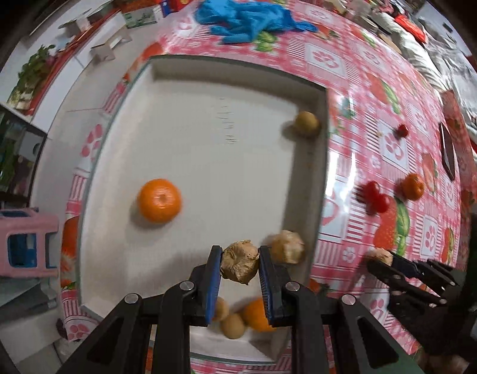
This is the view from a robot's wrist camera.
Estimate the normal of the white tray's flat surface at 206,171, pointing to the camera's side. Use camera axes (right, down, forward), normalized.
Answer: [0.08, -0.19, -0.98]
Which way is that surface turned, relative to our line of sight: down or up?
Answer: Up
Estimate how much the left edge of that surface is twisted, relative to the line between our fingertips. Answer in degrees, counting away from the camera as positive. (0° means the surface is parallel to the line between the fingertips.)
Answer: -4
